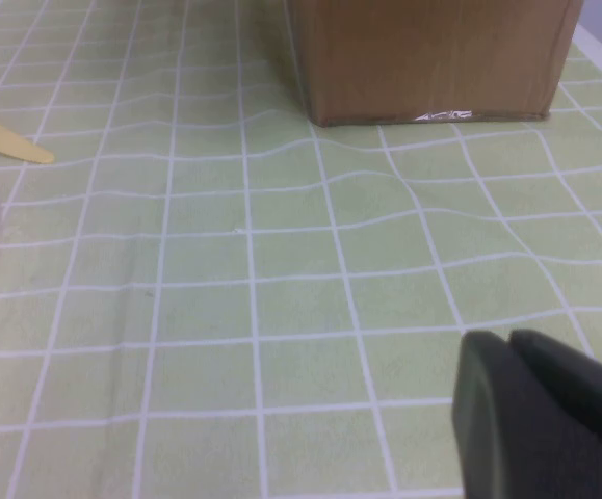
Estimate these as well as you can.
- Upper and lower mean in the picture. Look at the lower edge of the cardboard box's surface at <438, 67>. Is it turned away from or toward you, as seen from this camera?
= away
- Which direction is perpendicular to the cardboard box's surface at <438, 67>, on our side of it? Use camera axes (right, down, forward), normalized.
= (0.04, 0.69, -0.72)
